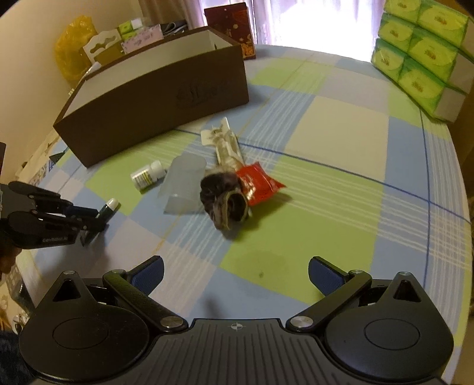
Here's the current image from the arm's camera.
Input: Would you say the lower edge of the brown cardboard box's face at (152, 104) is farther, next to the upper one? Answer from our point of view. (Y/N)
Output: Y
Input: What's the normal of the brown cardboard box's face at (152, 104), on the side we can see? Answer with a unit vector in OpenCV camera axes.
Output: x=0.32, y=0.76, z=-0.57
